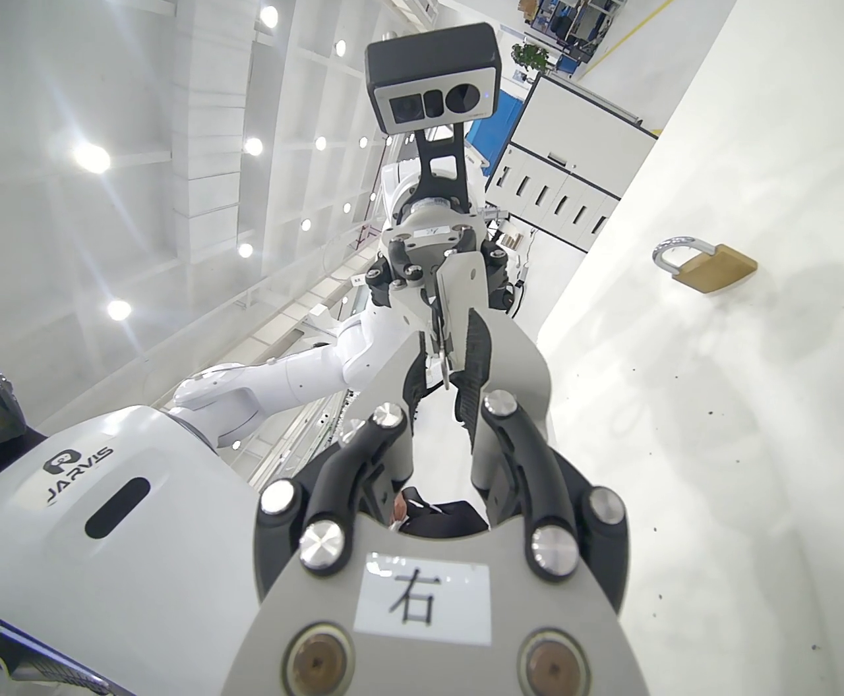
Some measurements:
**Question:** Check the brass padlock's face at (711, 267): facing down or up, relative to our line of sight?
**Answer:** down

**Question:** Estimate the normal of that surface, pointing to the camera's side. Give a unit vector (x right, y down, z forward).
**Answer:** x=-0.50, y=0.82, z=-0.29

